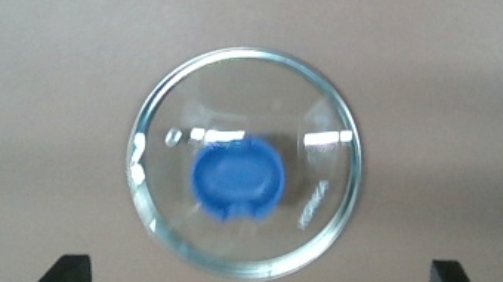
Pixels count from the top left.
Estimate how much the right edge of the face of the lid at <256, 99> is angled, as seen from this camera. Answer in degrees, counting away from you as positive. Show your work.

Normal (right, down, forward): (-0.10, 0.16, -0.98)
Result: -5

